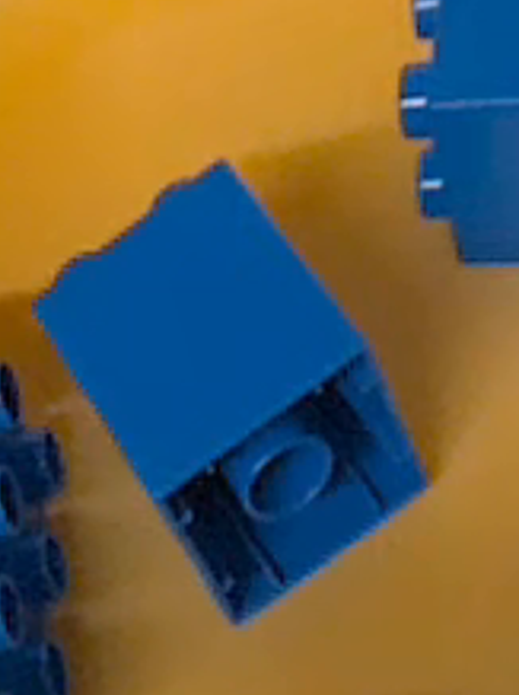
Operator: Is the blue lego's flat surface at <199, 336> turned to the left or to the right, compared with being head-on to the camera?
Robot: Left.
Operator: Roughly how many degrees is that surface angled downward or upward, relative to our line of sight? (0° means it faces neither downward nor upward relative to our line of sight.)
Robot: Up by 36 degrees.
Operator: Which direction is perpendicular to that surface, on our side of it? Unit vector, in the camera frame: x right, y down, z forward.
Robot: (-0.32, -0.55, -0.77)
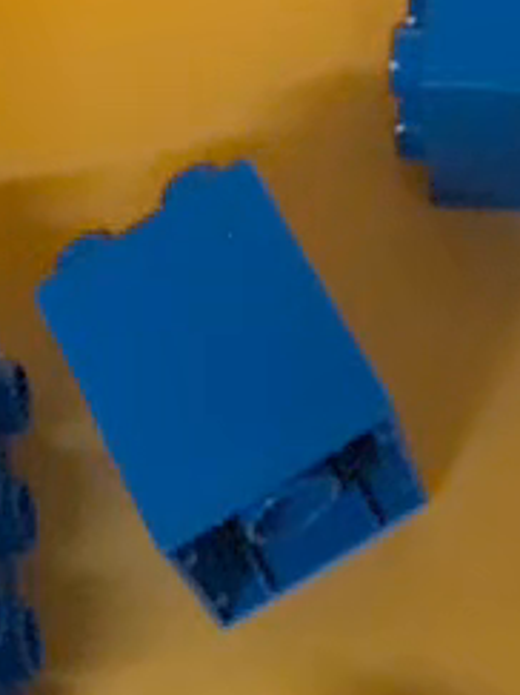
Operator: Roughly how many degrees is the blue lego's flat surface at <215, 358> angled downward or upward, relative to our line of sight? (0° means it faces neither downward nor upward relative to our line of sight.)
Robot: Up by 22 degrees.
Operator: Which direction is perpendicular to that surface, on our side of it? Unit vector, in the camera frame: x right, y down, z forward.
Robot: (-0.21, -0.37, -0.91)
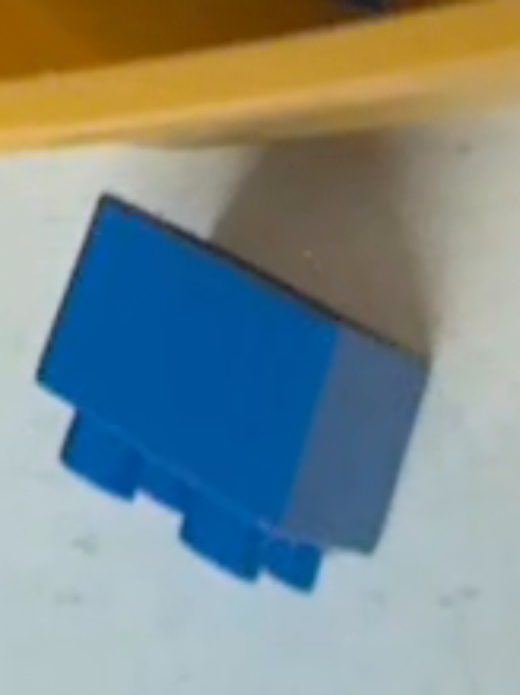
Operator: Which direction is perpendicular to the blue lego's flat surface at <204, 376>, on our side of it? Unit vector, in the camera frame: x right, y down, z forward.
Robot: (-0.35, -0.10, -0.93)
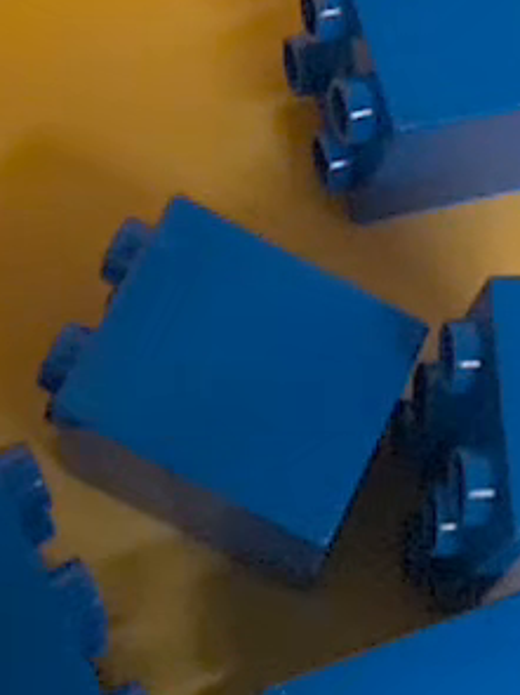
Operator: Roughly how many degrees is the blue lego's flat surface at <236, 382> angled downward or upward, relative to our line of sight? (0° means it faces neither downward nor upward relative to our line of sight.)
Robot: Up by 17 degrees.
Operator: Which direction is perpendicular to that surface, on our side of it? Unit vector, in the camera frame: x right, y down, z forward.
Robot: (0.06, -0.31, -0.95)
